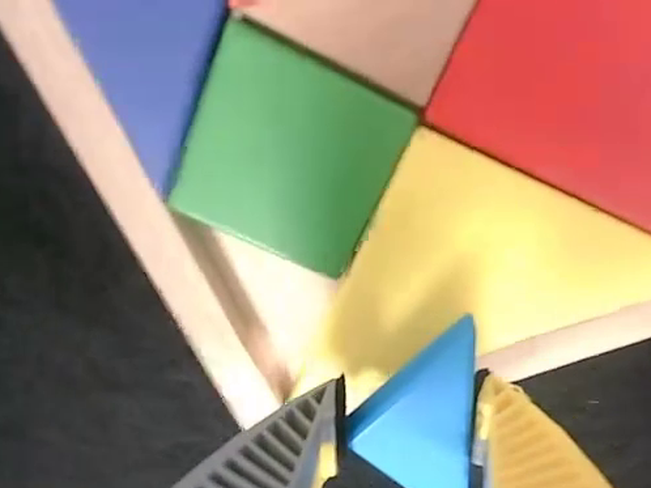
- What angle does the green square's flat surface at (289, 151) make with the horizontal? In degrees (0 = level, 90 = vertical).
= 3 deg
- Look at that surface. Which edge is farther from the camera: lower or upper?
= the lower edge
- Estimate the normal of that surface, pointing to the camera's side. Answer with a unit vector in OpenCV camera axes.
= (-0.04, 0.34, -0.94)
